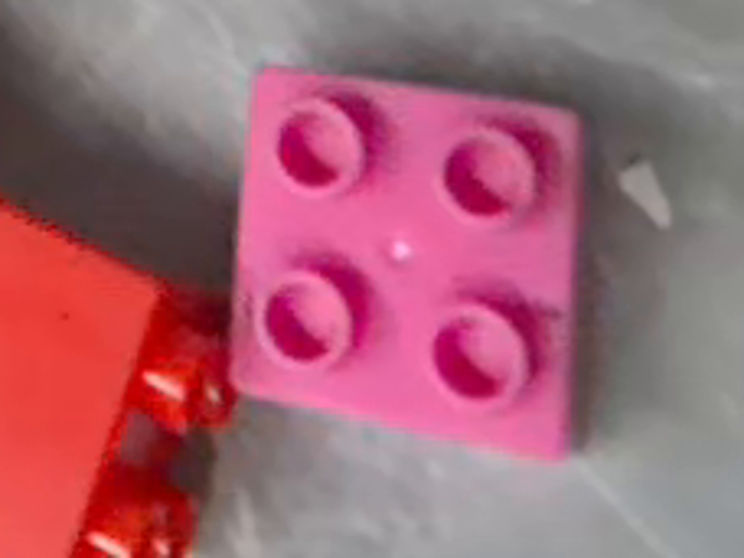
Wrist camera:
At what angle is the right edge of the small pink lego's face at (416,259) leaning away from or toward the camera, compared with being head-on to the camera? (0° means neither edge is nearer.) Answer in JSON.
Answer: {"direction": "toward", "degrees": 9}
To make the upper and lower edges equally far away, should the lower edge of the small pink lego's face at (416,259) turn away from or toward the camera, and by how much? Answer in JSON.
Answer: {"turn": "away", "degrees": 2}
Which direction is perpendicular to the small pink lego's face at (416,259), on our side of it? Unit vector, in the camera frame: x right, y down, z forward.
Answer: (-0.16, -0.03, -0.99)
